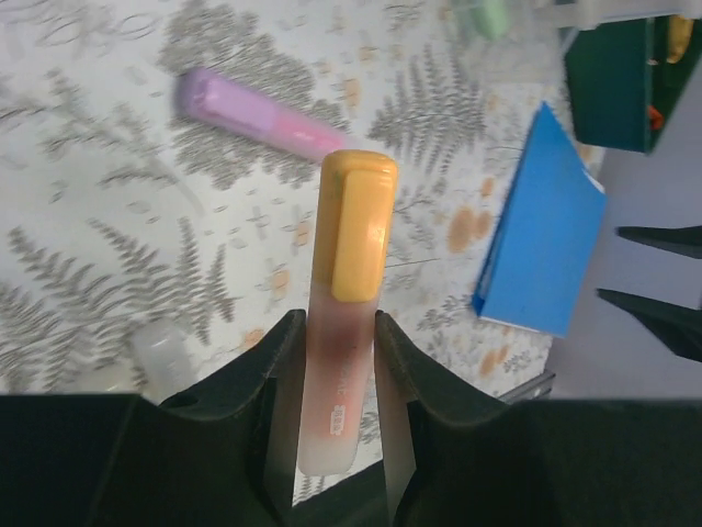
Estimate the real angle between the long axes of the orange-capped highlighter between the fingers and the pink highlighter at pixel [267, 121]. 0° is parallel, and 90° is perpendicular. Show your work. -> Ends: lower [327, 477]; upper [357, 150]
Axis, upper to lower (right, down, forward): [-0.09, 0.93, 0.36]
Other ends: right [346, 154]; left [179, 86]
Other axis, left to right: [0.64, 0.07, 0.77]
Result: 73°.
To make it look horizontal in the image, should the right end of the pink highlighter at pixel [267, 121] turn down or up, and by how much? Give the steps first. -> Ends: right [346, 154]; left [179, 86]
Result: Turn it up by 22°.
